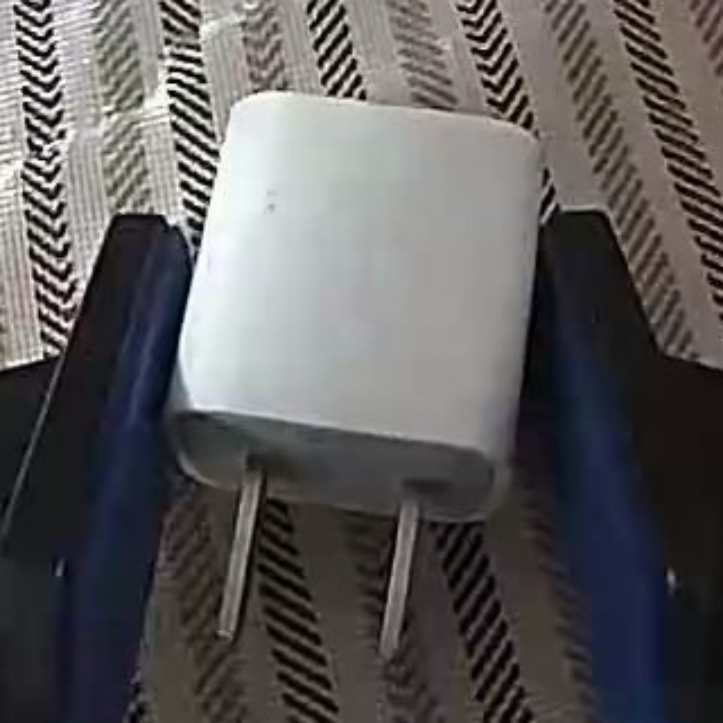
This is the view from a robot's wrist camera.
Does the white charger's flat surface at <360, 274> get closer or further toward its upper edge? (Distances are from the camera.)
Further.

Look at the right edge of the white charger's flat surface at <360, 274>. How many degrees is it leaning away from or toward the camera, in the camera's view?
5° away from the camera.

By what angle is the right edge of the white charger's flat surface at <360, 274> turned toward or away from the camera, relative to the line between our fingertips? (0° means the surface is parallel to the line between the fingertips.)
4° away from the camera.

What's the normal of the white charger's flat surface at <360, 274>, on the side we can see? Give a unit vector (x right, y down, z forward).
x=0.09, y=-0.24, z=-0.97

